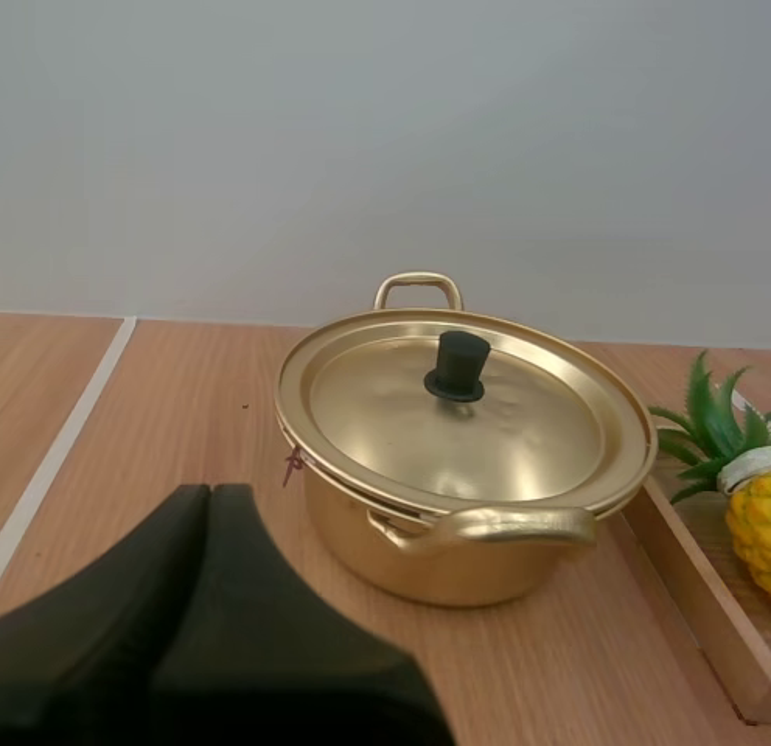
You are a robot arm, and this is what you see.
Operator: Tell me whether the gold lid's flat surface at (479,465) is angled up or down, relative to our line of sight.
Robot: Up.
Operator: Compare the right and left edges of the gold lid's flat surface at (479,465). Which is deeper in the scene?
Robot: Right.
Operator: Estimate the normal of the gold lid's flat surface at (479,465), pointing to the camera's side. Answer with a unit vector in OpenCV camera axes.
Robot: [0.10, -0.85, -0.52]
